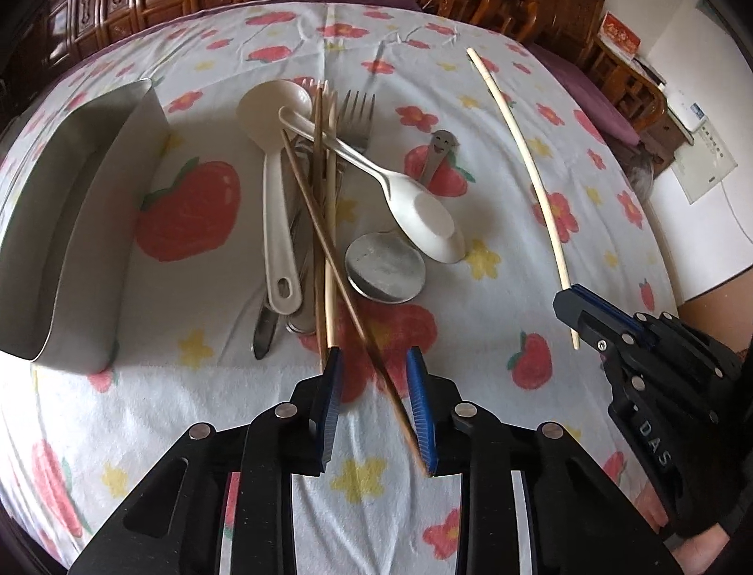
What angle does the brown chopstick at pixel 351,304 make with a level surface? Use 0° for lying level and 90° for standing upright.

8 degrees

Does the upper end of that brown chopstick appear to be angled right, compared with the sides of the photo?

no

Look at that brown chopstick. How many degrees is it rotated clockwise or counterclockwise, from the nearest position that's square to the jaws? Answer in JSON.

{"direction": "counterclockwise", "degrees": 26}

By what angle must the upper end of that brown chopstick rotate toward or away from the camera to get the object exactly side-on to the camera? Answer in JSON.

{"turn": "toward", "degrees": 8}

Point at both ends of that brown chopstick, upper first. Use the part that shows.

282,131 and 429,473

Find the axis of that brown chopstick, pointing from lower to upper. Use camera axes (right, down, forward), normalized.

x=-0.40, y=-0.91, z=0.10

